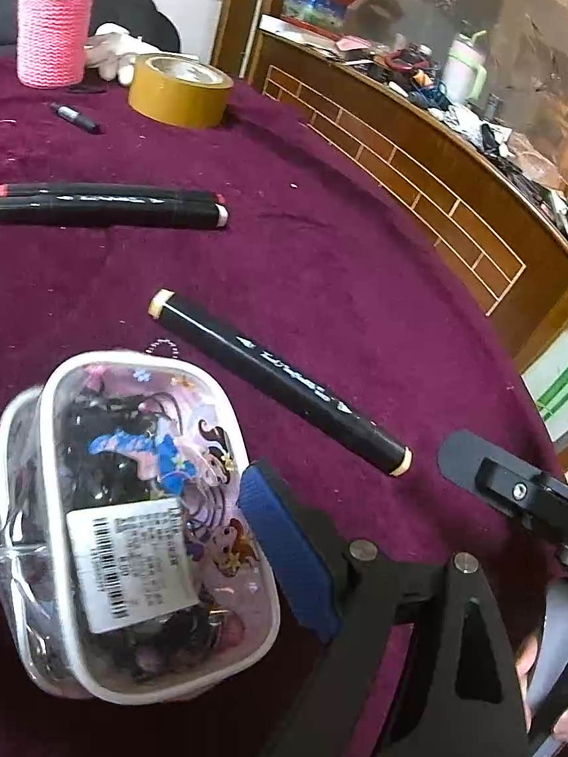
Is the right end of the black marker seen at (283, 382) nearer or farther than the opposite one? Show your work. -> Ends: right (407, 471); left (152, 298)
Axis, left to right (right, down, forward): x=0.83, y=0.54, z=0.12
Result: Farther.
